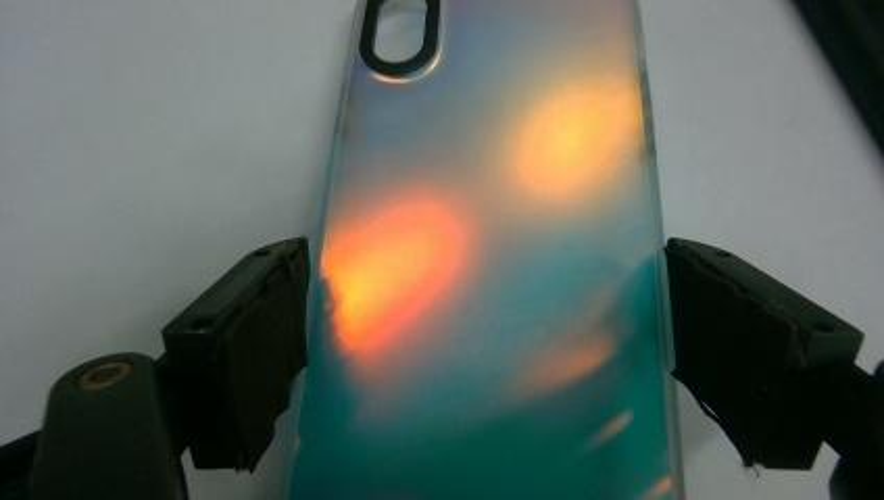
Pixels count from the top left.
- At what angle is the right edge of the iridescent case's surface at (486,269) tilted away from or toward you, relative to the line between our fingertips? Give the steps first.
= Normal (right, down, forward): x=0.06, y=-0.25, z=-0.97
Line between the fingertips: x=1.00, y=0.01, z=0.00
Result: away by 4°
